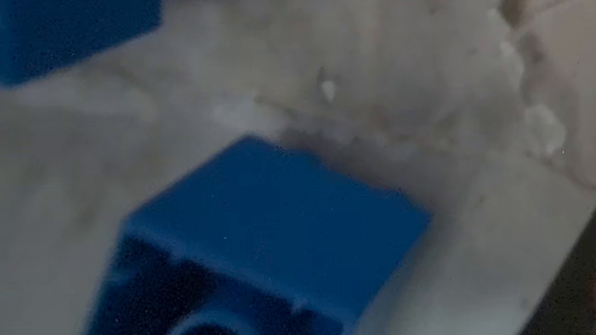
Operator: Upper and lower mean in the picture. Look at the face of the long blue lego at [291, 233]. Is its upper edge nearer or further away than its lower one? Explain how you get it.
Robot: Normal (right, down, forward): x=0.17, y=-0.73, z=-0.67
Result: further away
